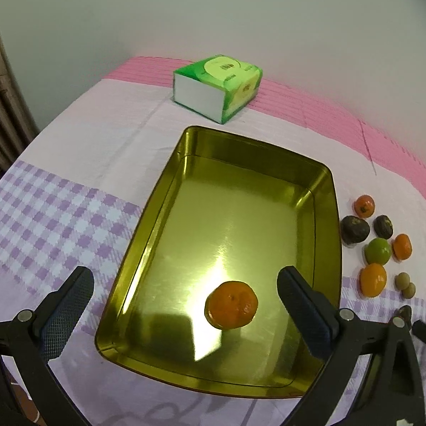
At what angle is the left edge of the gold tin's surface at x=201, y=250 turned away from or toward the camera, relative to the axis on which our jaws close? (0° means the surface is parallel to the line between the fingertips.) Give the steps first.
Normal (right, down, forward): [0.16, -0.48, -0.86]
Line between the fingertips: [0.99, 0.00, 0.14]
Result: toward by 2°

